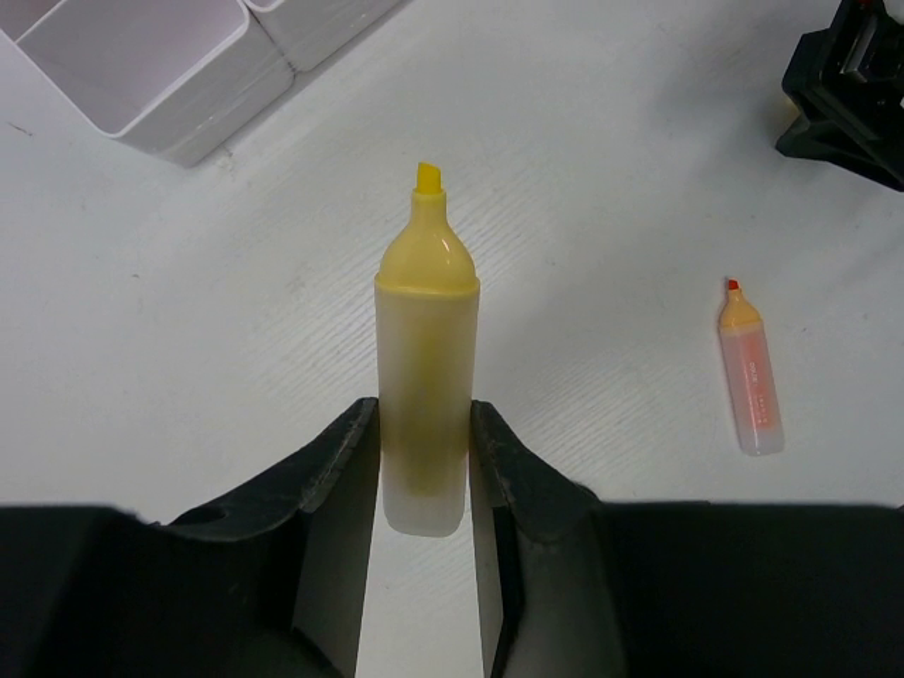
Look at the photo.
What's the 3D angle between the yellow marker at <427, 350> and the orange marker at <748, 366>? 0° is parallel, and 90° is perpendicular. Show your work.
Ends: upper <428, 164>; lower <426, 536>
Axis, lower to upper (right, down, forward): [0.03, -0.88, -0.47]
Other ends: upper <732, 279>; lower <765, 454>
Other axis, lower to upper: [-0.23, -0.97, -0.06]
Result: 28°.
